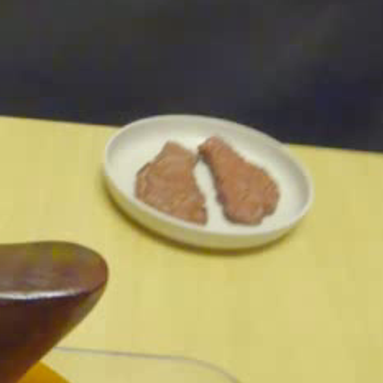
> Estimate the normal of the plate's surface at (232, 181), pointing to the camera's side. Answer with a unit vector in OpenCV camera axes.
(0.13, -0.77, -0.62)
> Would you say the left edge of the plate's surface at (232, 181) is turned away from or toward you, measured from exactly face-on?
toward
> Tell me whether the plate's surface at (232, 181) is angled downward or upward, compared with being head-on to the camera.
up
